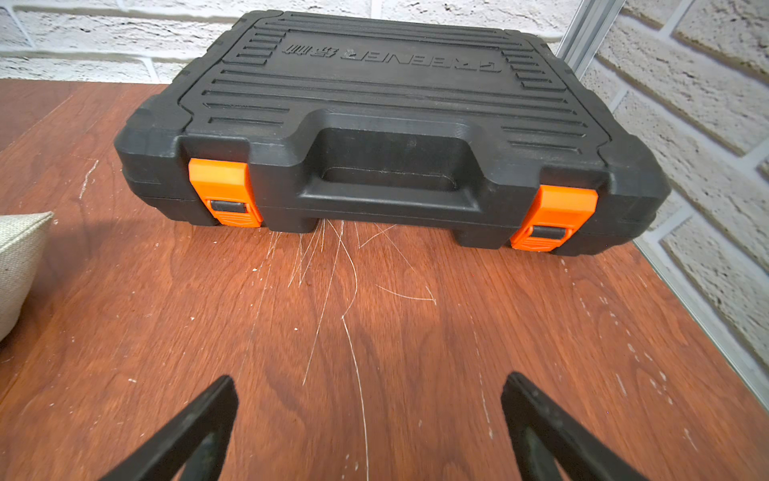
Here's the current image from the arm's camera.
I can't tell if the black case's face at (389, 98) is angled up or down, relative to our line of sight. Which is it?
up

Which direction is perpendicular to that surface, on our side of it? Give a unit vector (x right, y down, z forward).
(0.09, -0.62, -0.78)

